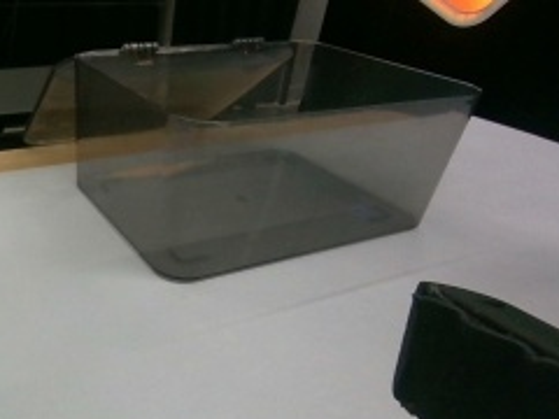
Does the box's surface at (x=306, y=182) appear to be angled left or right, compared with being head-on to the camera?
Right
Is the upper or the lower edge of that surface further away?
The lower edge
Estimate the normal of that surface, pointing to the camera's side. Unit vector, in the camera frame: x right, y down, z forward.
(0.62, 0.46, -0.64)
